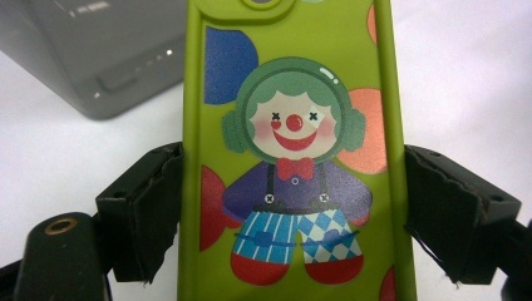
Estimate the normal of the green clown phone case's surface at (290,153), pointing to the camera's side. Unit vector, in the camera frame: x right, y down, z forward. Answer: x=0.00, y=-0.16, z=-0.99
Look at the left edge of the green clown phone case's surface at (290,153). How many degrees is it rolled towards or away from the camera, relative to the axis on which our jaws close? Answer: 0°
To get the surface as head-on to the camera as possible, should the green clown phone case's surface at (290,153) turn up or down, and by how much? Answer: turn it down by 9°
